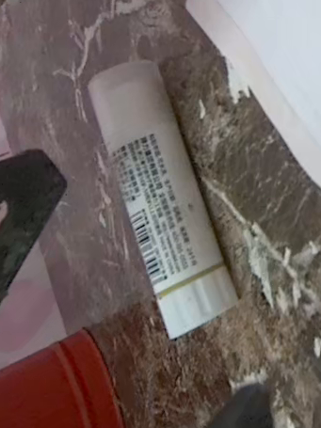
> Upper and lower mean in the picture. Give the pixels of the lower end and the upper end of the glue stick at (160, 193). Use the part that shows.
(202, 326) and (118, 64)
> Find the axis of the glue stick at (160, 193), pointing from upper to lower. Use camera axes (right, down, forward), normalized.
[0.35, 0.93, -0.10]
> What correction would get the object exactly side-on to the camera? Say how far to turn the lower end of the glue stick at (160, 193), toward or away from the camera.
turn it 7° away from the camera
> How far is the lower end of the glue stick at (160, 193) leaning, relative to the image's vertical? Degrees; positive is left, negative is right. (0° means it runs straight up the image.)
-18
